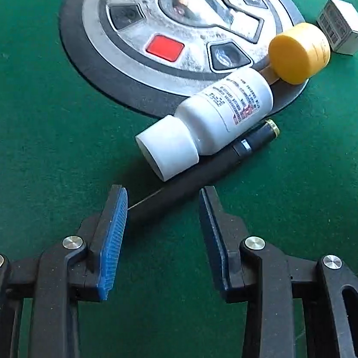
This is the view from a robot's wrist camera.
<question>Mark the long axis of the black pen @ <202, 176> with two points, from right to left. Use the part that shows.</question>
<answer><276, 125> and <125, 223></answer>
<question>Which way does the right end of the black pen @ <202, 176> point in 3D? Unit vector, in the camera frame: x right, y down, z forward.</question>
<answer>[0.84, -0.52, 0.18]</answer>
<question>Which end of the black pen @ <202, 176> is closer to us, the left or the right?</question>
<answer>Left</answer>
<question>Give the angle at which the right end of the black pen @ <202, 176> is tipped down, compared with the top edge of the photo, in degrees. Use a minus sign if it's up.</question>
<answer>-33</answer>
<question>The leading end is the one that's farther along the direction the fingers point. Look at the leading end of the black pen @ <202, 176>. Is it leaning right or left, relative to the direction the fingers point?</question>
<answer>Right</answer>
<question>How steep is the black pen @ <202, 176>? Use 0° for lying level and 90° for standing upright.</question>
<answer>4°</answer>
